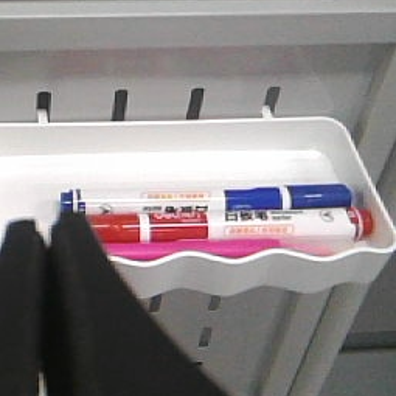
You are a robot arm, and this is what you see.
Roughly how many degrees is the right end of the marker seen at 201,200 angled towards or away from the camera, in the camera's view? 15° away
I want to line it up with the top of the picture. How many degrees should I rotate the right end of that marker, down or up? Turn it 1° down
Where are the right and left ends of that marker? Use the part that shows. 353,196 and 61,203
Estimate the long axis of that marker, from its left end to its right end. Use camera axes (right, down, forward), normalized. (0.97, -0.04, 0.24)
